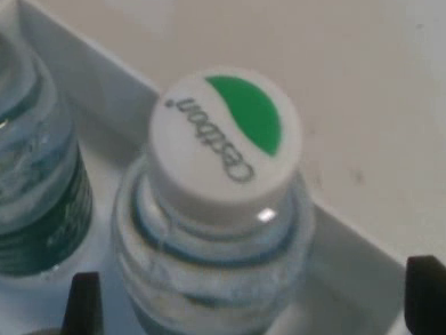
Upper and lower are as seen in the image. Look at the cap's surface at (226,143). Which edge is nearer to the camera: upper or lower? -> the lower edge
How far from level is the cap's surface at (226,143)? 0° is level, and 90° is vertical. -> 3°
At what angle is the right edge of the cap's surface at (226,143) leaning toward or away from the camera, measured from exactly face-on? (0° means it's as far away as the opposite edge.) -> away from the camera by 4°
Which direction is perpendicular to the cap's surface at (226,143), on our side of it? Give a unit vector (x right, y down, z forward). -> x=0.05, y=-0.34, z=-0.94
